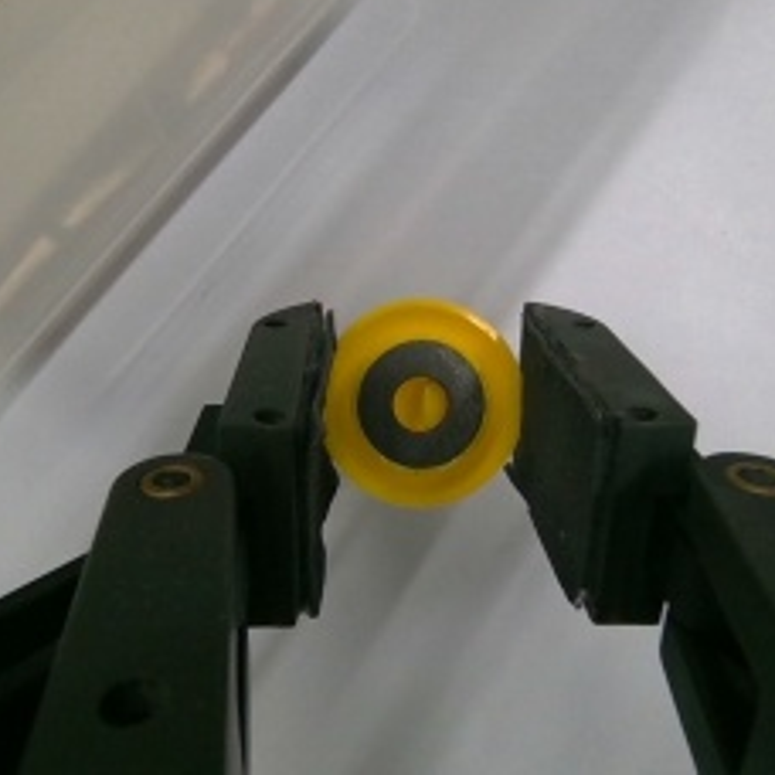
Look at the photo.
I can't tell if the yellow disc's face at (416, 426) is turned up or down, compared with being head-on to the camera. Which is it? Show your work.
Normal (right, down, forward): (-0.18, 0.20, -0.96)
Result: down

